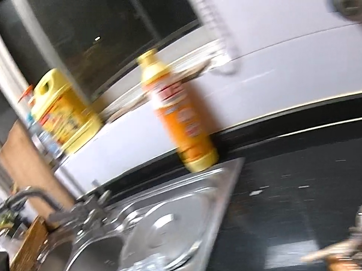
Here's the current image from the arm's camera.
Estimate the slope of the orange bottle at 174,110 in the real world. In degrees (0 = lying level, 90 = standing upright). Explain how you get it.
Ends: upper 144,53; lower 206,168
Axis, lower to upper (right, down, forward): [-0.50, -0.86, -0.15]
Up: [-0.55, -0.79, -0.28]
Result: 81 degrees

